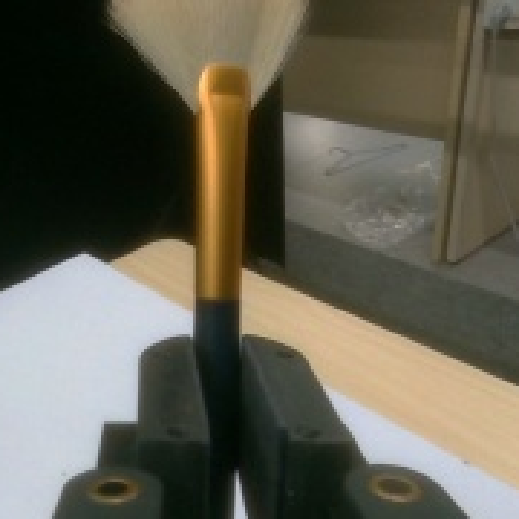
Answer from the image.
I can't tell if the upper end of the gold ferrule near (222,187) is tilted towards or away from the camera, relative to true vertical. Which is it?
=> away
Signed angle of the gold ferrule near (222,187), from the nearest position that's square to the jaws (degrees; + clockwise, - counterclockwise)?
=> 1
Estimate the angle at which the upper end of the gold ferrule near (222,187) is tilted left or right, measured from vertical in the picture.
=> right by 2 degrees
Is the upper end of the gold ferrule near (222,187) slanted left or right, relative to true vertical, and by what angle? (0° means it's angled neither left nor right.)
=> right by 9 degrees
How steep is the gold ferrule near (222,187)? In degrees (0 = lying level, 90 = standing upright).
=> 63 degrees
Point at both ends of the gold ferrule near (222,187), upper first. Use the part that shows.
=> (227,67) and (217,298)
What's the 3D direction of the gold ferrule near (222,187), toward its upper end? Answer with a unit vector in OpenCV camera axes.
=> x=0.05, y=-1.00, z=-0.06
